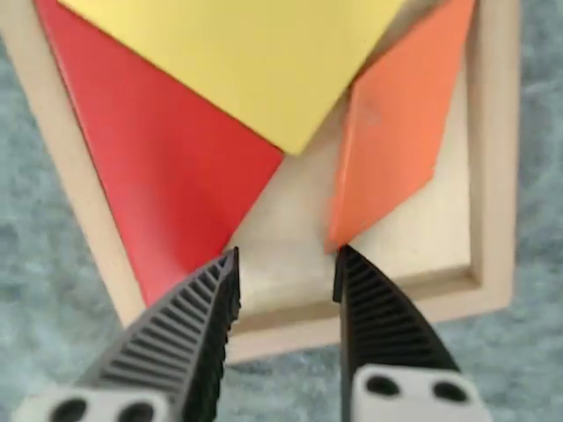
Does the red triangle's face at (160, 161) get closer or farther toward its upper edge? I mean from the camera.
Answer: Closer
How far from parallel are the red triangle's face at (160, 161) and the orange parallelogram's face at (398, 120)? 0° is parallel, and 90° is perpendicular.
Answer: 5 degrees
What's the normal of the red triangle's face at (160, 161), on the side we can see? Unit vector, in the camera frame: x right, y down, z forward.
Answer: x=0.06, y=0.40, z=-0.91
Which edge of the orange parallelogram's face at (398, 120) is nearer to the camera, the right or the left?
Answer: The left edge
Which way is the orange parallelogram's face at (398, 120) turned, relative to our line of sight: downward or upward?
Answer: Downward
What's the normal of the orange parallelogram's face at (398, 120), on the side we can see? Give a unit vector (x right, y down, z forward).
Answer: x=0.12, y=0.45, z=-0.88
